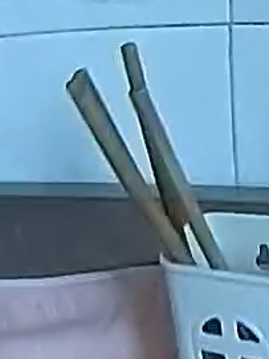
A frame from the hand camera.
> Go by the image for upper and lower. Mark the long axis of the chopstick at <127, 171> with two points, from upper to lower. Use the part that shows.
<71, 74> and <187, 266>
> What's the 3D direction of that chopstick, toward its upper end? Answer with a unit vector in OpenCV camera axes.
[-0.50, -0.79, -0.35]
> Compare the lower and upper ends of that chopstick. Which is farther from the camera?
lower
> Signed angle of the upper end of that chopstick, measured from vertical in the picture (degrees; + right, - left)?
-31
